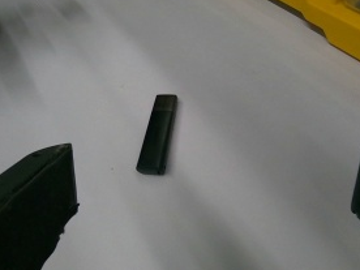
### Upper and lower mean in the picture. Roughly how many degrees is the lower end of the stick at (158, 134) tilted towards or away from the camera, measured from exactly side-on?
32 degrees towards the camera

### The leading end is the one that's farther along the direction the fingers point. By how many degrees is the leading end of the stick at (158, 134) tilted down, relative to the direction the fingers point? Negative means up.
-38

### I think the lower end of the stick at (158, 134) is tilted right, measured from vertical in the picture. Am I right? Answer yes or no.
no

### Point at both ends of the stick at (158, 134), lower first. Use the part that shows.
(148, 174) and (168, 93)

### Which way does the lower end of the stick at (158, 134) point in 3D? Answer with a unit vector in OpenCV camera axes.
[-0.17, 0.83, -0.54]

